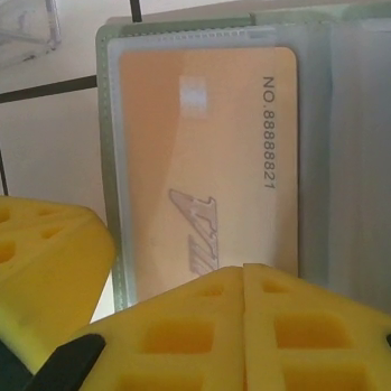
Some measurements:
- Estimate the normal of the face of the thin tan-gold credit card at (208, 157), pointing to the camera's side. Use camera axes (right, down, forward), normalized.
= (-0.66, 0.25, -0.71)
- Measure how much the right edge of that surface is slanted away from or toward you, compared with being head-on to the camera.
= 40° toward
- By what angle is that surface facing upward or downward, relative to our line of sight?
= 14° down
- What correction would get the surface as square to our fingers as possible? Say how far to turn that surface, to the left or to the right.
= Turn it 37° right
